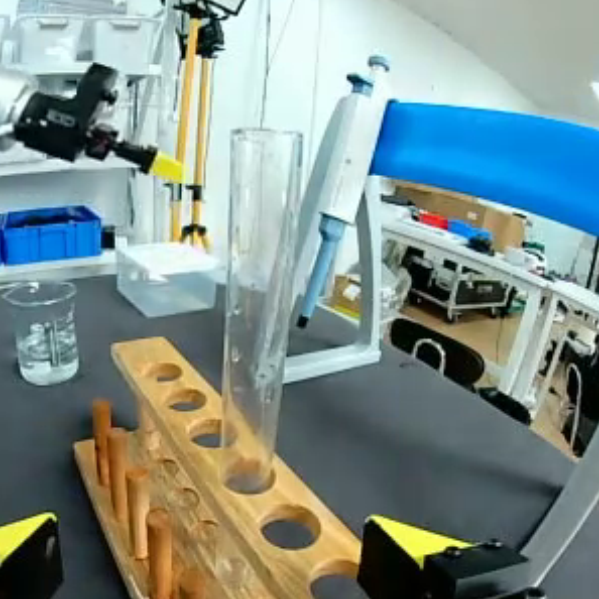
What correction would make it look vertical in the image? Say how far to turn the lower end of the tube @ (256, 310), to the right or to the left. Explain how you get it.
Ends: lower (242, 492); upper (265, 130)
Result: Turn it 4 deg to the right.
